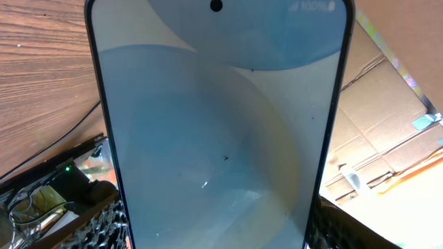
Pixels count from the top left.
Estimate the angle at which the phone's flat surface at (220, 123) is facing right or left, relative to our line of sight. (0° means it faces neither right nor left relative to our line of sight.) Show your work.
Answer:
Normal (right, down, forward): [-0.02, 0.36, -0.93]
Result: Left by 2 deg
